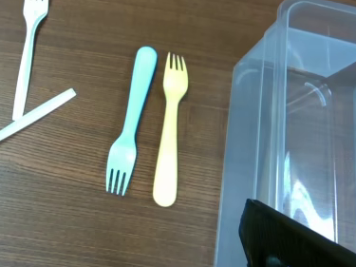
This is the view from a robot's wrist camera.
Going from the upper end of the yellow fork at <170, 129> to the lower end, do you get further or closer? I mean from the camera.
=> Closer
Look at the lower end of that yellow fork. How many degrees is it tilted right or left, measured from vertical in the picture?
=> Left by 5°
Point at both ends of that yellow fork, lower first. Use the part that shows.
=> <163, 206> and <177, 53>
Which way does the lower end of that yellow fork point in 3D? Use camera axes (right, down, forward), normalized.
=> [-0.09, 0.96, -0.26]
